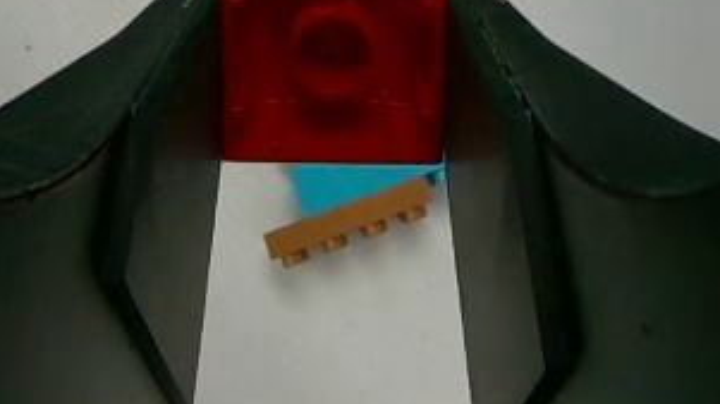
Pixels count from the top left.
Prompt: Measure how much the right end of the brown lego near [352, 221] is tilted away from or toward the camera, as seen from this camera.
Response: 3° away

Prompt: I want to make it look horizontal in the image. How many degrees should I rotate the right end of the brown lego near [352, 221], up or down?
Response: turn it 20° down

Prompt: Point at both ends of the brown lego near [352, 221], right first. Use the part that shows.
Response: [433, 192] and [269, 250]

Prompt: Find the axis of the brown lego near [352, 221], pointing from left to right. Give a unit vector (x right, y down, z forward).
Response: [0.95, -0.32, 0.06]

